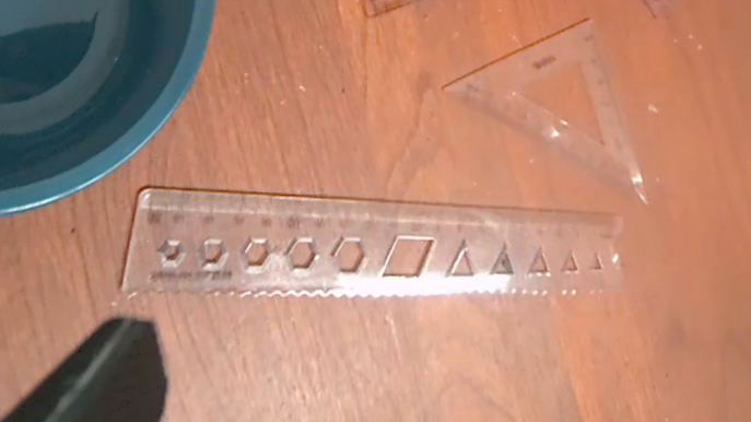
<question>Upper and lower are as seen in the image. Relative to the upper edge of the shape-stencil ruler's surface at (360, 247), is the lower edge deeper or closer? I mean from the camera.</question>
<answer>Deeper</answer>
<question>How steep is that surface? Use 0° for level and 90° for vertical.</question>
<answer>1°</answer>
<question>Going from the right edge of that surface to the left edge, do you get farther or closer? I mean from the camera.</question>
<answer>Closer</answer>
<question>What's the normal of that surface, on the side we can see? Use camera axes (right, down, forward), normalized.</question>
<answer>x=0.38, y=0.15, z=-0.91</answer>
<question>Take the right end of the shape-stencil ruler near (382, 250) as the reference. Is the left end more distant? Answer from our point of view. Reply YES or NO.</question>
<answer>NO</answer>
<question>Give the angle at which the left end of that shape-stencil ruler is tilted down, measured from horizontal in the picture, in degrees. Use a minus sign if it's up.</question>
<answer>-1</answer>
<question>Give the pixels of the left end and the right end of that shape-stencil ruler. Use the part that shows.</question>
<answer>(127, 243) and (621, 256)</answer>
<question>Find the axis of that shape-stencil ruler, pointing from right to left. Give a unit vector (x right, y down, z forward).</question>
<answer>x=-0.92, y=-0.06, z=-0.39</answer>
